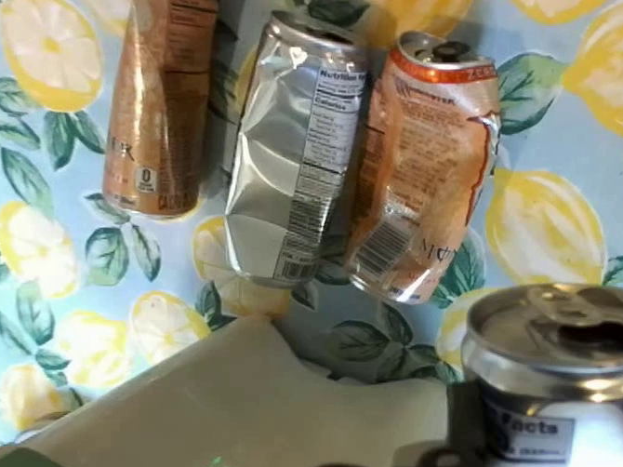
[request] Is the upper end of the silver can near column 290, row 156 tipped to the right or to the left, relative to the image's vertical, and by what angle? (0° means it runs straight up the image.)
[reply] 12 deg right.
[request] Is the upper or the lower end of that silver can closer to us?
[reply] Upper.
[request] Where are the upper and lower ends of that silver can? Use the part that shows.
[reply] column 318, row 19 and column 263, row 284
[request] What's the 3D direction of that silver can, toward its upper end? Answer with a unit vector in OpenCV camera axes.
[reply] (0.22, -0.86, -0.47)
